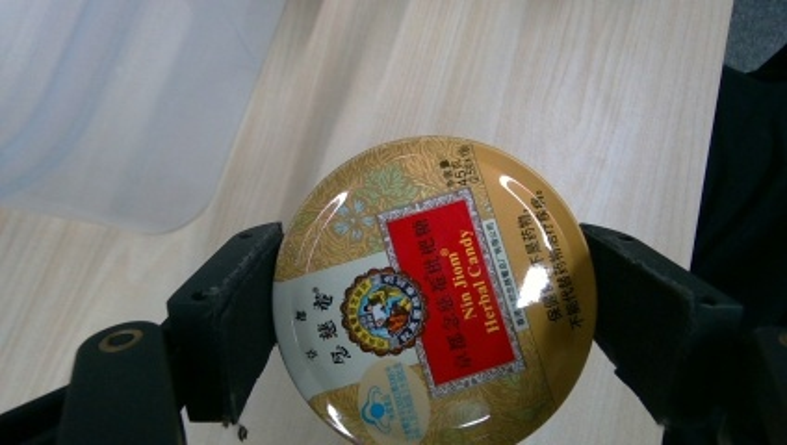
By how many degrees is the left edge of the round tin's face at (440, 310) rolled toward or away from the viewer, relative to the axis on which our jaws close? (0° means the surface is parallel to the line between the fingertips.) 0°
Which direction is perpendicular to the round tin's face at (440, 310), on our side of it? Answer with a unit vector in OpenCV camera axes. (-0.01, -0.03, -1.00)
